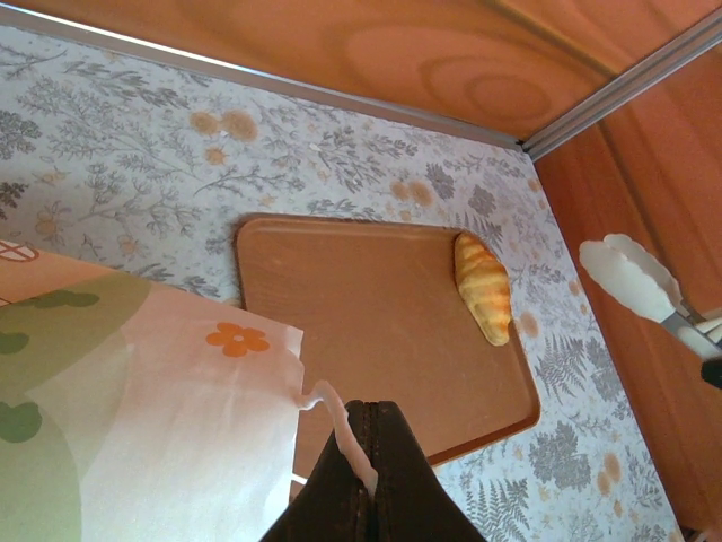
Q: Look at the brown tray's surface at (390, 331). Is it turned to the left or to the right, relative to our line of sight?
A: Right
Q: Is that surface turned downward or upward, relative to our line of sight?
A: Up
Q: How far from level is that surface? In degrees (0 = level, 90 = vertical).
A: 0 degrees
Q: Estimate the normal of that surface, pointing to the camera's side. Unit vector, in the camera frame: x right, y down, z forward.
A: [0.56, -0.37, -0.74]
